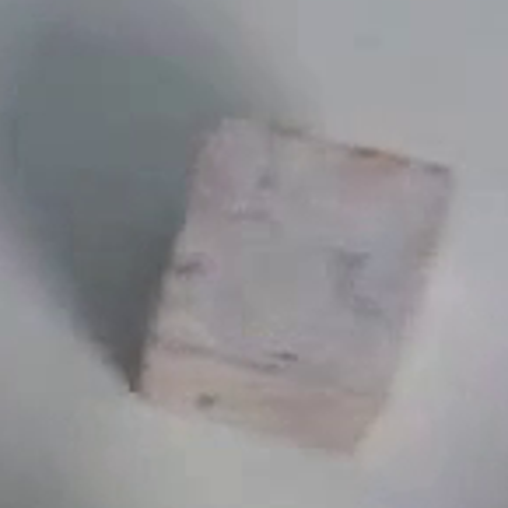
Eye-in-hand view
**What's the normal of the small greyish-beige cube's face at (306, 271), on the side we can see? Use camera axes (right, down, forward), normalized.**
x=0.08, y=-0.32, z=-0.94

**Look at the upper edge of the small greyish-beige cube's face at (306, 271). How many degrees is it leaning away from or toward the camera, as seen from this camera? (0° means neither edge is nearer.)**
away by 18°

